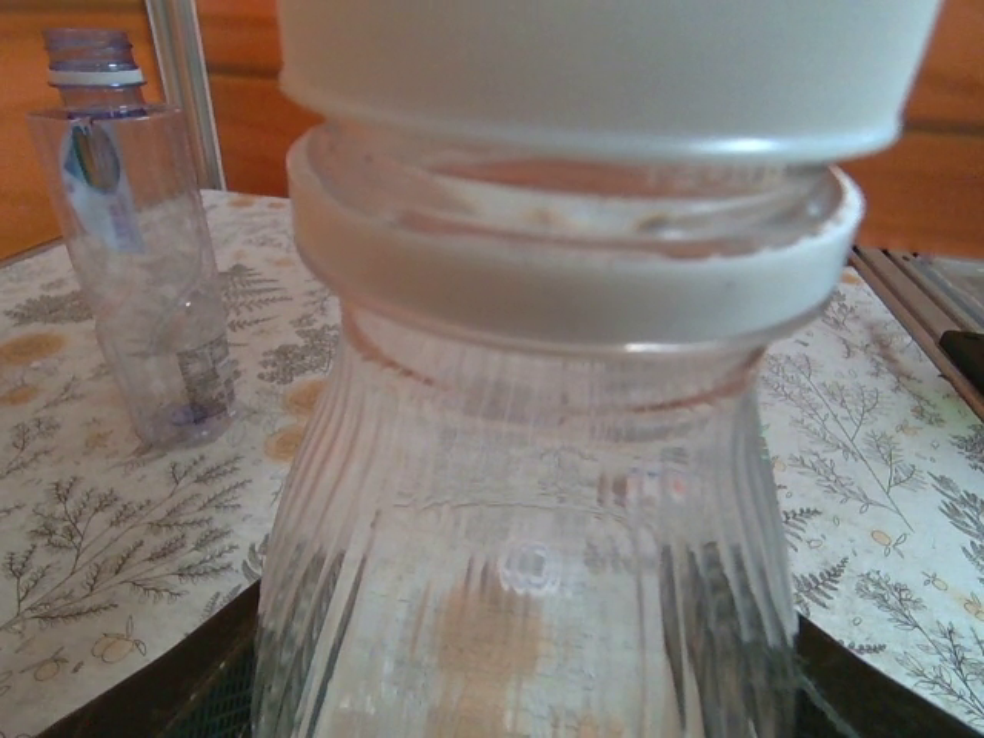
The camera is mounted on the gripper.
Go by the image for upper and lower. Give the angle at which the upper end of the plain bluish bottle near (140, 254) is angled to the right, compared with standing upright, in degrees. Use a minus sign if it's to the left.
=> 1
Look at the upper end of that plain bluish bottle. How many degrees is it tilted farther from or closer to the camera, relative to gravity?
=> Farther by 4°.
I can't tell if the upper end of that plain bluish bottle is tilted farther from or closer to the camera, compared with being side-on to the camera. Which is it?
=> Closer.
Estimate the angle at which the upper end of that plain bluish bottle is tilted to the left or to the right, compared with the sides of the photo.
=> Left by 13°.
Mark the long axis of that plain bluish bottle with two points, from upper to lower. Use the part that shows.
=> (86, 28) and (186, 445)
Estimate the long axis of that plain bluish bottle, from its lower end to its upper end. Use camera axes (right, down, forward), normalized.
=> (0.03, -0.89, -0.46)
